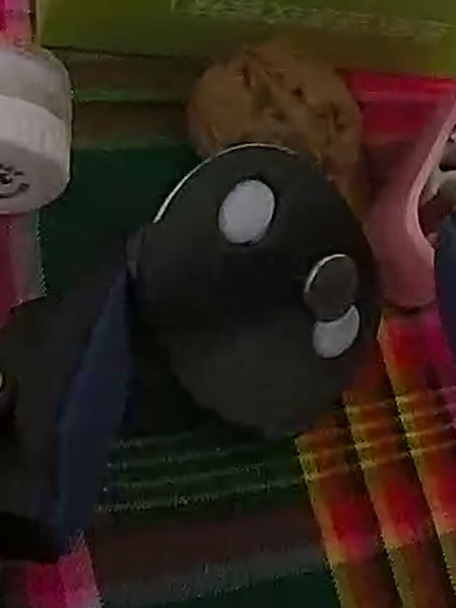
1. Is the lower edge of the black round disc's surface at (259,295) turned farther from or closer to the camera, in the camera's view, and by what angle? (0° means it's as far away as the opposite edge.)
farther from the camera by 12 degrees
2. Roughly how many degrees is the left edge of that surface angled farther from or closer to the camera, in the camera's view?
closer to the camera by 23 degrees
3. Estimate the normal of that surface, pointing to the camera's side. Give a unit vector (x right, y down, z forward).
x=0.35, y=0.20, z=-0.92
